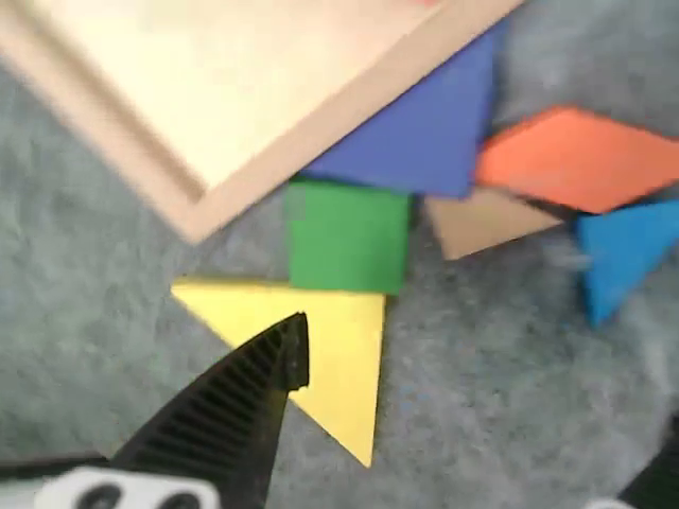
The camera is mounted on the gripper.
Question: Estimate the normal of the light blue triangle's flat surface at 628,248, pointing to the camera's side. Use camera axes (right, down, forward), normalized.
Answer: [-0.02, 0.48, -0.88]

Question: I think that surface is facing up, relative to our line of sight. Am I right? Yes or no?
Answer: no

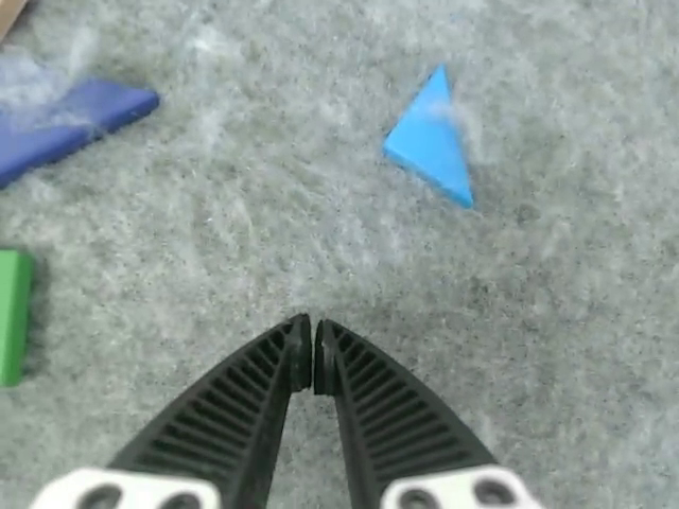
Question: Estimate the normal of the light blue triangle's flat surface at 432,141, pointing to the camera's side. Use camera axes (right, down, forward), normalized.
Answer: [0.15, -0.21, -0.97]

